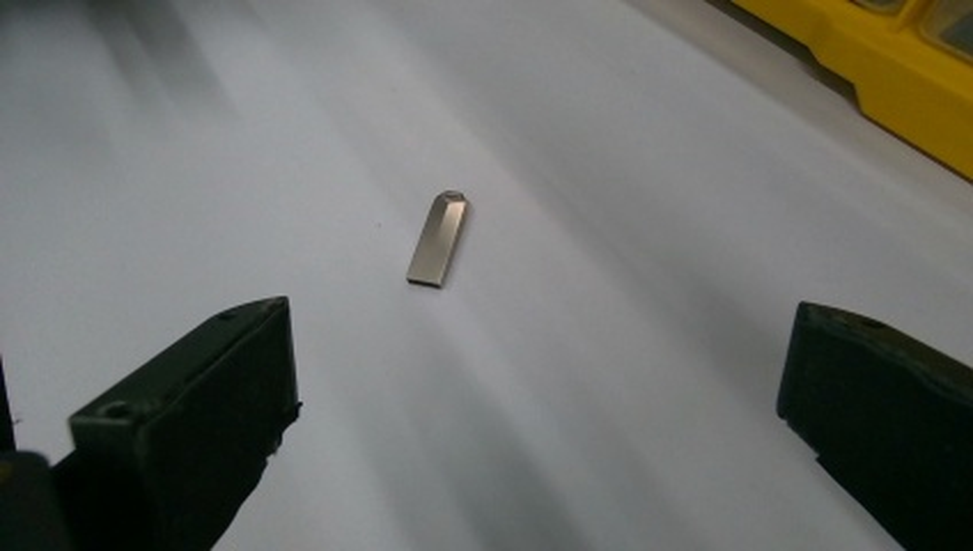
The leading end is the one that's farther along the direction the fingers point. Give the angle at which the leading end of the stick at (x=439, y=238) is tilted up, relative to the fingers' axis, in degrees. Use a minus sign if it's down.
43
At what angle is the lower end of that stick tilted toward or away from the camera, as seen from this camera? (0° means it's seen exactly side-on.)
31 degrees toward
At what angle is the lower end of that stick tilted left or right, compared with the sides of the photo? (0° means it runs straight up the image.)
19 degrees left
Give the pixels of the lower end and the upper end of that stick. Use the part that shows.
(x=422, y=285) and (x=455, y=191)
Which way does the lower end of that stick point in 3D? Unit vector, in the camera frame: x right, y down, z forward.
[-0.24, 0.85, -0.48]
